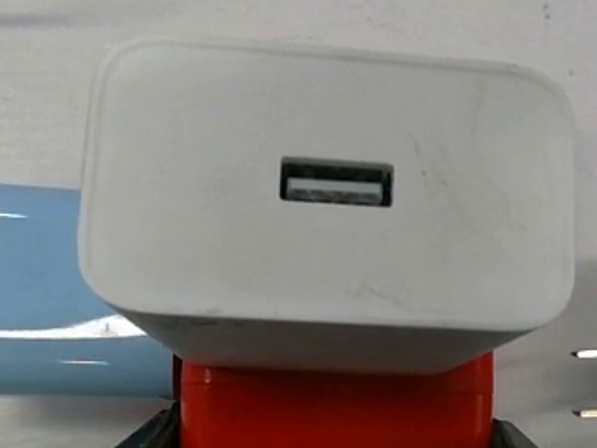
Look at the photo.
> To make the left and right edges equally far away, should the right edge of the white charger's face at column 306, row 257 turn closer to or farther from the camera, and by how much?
Turn it 2 degrees closer to the camera
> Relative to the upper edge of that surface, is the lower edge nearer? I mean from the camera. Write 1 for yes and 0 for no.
1
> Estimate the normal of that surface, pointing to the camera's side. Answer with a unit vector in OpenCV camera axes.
[0.02, -0.26, -0.96]
